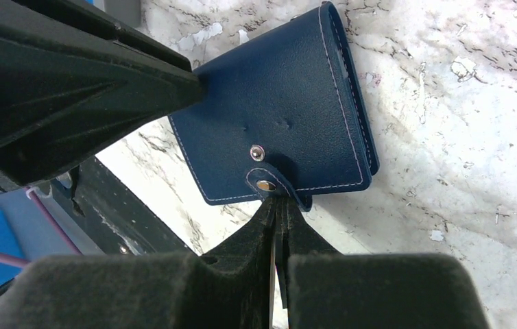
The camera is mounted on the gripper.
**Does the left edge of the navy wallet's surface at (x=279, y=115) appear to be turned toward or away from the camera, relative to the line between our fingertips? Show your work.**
Normal (right, down, forward): (-0.54, 0.34, -0.77)
Line between the fingertips: (0.99, -0.01, -0.10)
Result: Away.

